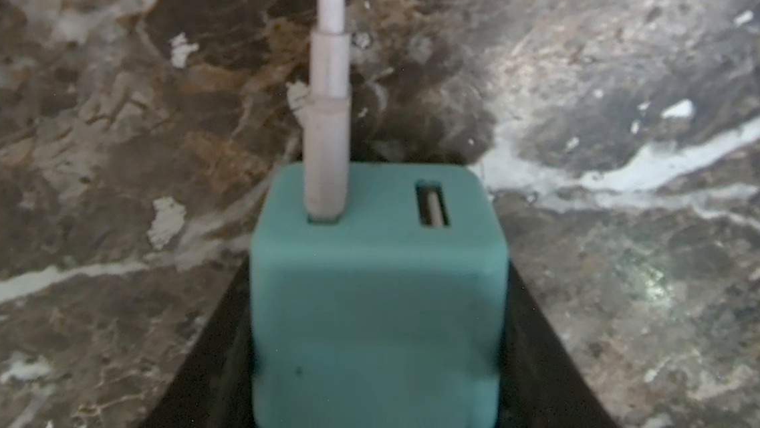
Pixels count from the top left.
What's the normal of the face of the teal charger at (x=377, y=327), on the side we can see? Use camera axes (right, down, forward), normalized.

[0.03, 0.51, -0.86]

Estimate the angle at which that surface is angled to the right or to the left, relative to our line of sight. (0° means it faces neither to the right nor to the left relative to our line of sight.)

2 degrees right

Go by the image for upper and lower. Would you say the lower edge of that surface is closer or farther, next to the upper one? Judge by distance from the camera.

Farther

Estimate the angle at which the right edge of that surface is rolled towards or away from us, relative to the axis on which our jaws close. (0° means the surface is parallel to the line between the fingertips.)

0 degrees

